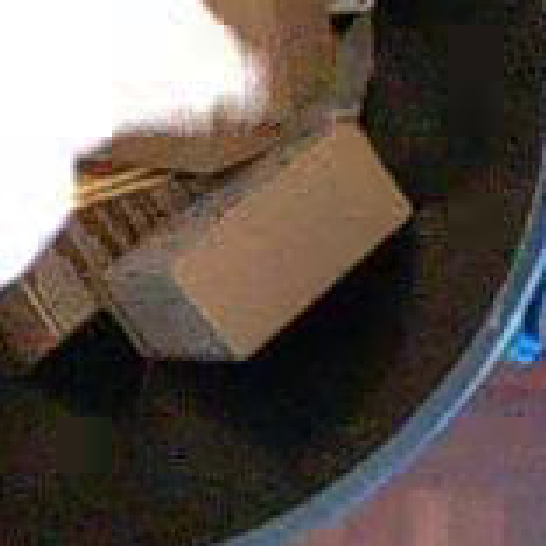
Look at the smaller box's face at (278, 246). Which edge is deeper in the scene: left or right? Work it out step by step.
Normal (right, down, forward): x=0.22, y=0.09, z=-0.97
Result: Right

